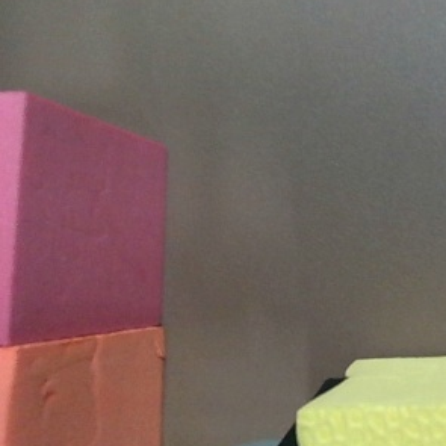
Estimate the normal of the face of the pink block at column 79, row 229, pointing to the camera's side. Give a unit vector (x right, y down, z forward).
[0.88, -0.07, -0.47]
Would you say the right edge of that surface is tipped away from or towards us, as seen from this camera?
Away.
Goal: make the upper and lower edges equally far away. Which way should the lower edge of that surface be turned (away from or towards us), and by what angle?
Turn it away from us by 5°.
